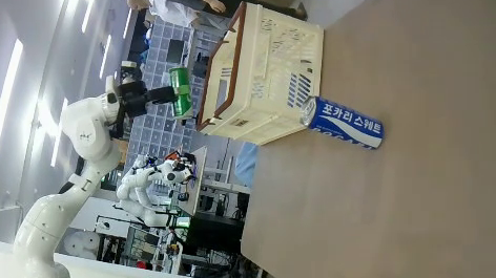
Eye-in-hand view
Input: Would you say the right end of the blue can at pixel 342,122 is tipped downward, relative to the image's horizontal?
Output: Yes.
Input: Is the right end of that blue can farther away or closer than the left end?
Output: Farther away.
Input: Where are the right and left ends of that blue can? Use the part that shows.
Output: 382,138 and 301,108
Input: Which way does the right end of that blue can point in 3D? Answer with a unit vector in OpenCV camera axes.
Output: x=0.94, y=0.25, z=0.21
